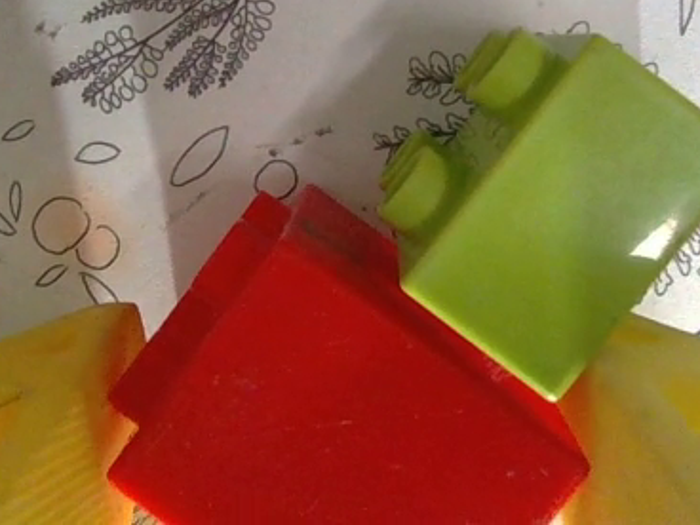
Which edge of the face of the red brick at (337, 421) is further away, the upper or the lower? The lower edge.
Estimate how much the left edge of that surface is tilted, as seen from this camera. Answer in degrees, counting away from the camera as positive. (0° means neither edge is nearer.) 1
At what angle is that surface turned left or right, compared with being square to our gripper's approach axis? Left by 1°.
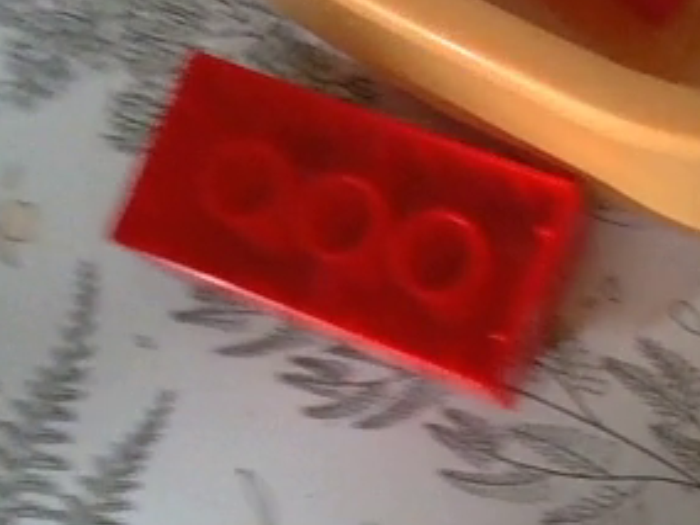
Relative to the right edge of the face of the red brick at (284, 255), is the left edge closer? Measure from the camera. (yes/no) No.
